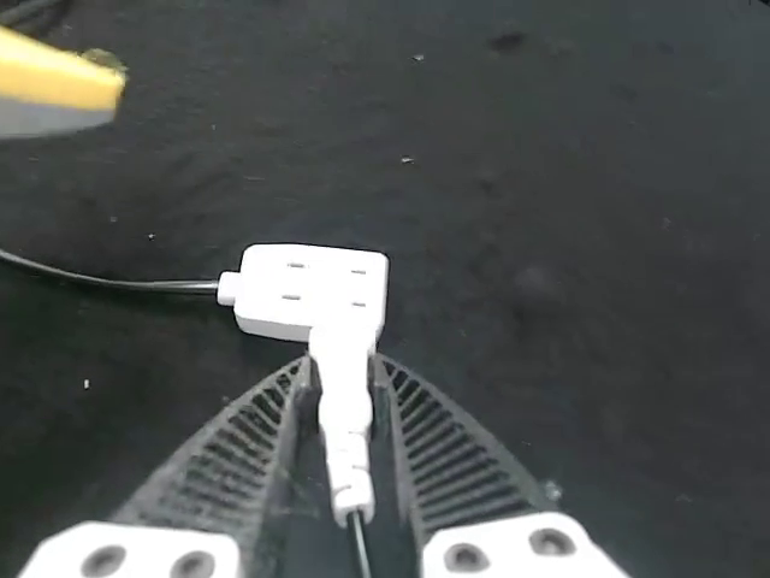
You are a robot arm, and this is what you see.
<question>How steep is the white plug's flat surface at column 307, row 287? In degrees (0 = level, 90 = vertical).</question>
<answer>6°</answer>
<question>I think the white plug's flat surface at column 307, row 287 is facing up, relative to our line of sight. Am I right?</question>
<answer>Yes</answer>
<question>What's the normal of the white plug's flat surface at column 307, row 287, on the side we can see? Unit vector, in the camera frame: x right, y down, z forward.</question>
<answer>(0.07, -0.36, -0.93)</answer>
